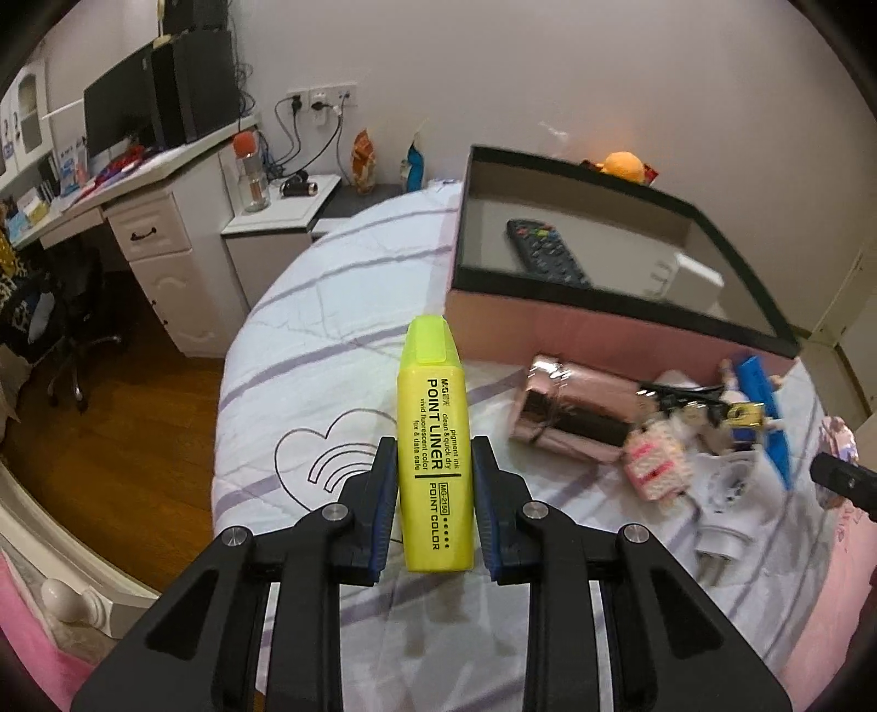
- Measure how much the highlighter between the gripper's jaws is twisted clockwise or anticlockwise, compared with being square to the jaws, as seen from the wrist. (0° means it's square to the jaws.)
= 3 deg anticlockwise
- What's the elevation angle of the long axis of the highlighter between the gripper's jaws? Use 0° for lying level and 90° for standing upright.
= 10 deg
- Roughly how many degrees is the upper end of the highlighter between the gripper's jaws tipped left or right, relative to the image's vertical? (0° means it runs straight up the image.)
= 2 deg left
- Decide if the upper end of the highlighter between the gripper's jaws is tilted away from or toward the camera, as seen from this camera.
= Away
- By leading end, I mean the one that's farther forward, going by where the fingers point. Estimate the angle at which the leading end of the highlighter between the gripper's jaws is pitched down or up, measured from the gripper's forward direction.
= 46 deg up
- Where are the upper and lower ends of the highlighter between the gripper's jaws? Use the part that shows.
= 428,315 and 439,571
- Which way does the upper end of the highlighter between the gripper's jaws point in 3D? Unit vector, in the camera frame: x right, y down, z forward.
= [-0.05, -0.87, 0.48]
